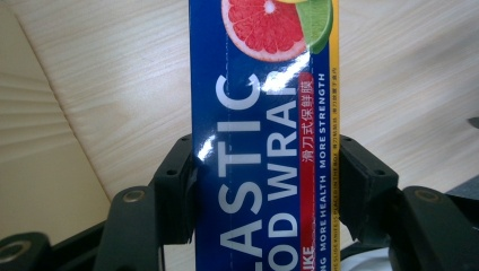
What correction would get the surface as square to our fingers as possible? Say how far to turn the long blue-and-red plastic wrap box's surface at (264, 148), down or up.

turn it 17 degrees down

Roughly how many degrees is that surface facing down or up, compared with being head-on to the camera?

3 degrees down

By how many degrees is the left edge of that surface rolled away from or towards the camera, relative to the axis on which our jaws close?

2 degrees towards the camera

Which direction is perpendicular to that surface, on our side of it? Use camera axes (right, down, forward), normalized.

[0.03, 0.00, -1.00]

